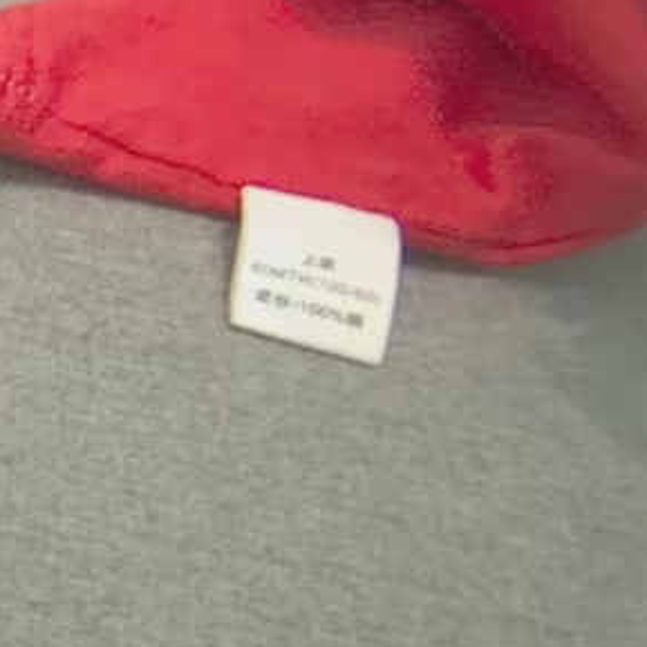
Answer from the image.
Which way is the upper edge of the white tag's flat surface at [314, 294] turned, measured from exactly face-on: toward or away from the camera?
Away
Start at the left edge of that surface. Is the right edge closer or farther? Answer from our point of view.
Farther
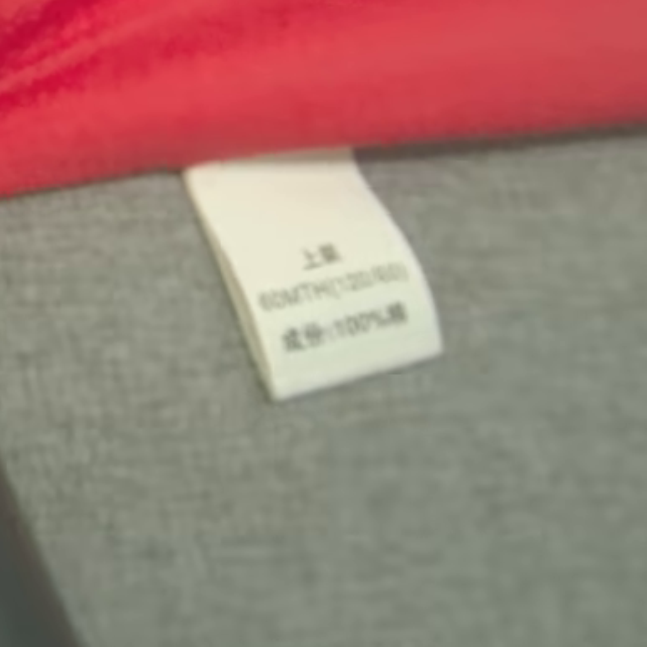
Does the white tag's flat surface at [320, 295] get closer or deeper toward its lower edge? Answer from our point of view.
Closer
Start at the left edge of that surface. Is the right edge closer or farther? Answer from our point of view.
Farther
